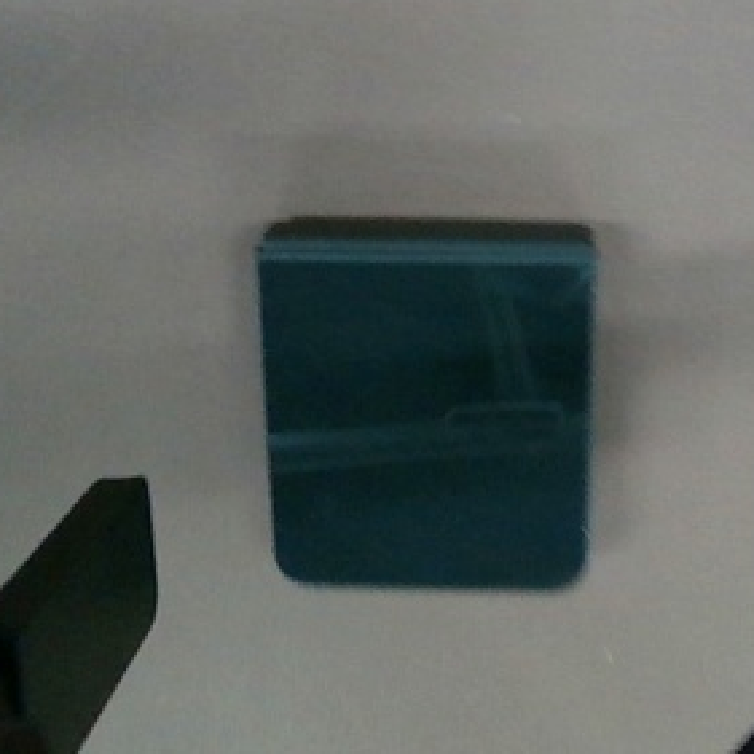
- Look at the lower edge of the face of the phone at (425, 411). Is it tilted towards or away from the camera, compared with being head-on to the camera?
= Away
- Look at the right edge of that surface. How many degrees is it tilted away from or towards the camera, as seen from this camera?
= Towards by 6°
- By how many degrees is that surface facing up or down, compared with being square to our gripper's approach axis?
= Down by 7°
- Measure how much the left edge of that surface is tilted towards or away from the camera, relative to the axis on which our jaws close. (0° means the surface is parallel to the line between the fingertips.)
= Away by 1°
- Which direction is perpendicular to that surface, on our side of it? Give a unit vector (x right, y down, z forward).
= (-0.13, 0.46, -0.88)
